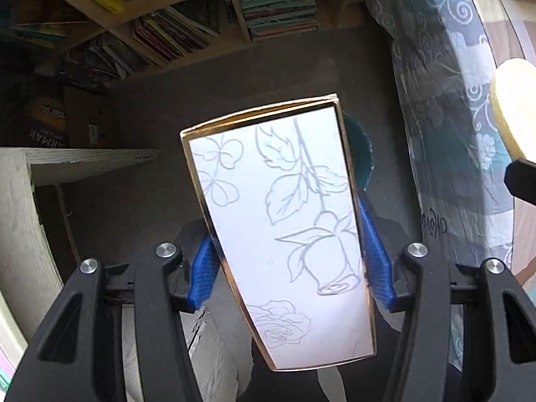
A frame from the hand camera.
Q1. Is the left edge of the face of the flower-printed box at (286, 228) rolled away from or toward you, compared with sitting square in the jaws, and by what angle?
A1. Away by 1°

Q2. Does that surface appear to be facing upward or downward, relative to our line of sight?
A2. Down

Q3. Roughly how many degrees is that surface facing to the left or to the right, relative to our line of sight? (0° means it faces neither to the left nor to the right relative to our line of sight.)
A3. Left by 1°

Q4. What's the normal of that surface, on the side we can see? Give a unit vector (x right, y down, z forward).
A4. [-0.08, 0.35, -0.93]

